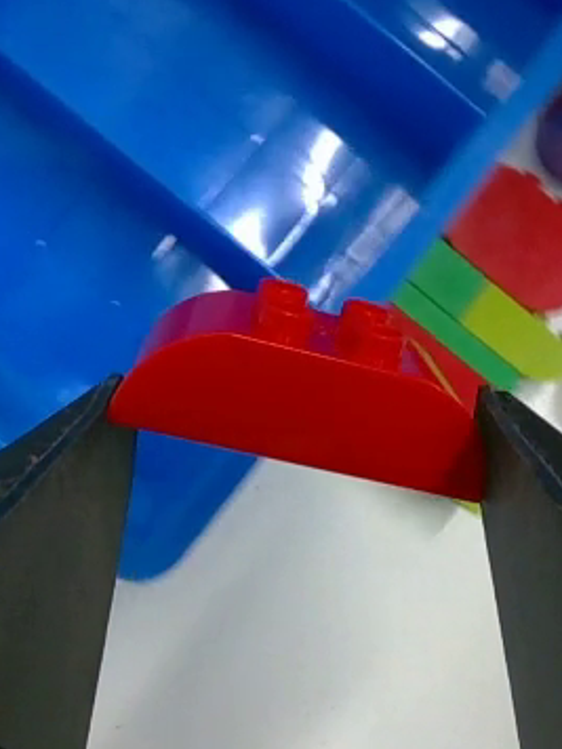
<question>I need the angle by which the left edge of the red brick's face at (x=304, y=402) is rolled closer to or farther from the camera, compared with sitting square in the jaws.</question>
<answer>3° closer</answer>
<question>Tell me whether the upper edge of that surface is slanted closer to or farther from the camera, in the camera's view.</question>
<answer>closer</answer>
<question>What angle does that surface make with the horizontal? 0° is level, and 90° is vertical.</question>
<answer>21°</answer>
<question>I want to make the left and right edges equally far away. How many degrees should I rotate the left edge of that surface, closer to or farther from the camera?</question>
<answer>turn it 1° farther from the camera</answer>
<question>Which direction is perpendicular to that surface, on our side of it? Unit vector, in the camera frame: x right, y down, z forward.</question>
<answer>x=-0.01, y=0.36, z=-0.93</answer>
